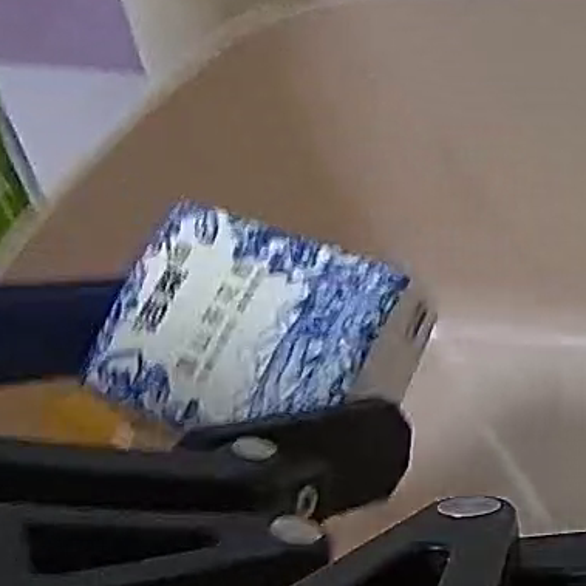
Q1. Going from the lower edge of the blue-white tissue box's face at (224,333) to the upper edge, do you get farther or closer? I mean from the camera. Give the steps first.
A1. Normal (right, down, forward): [-0.39, -0.55, -0.74]
Result: farther

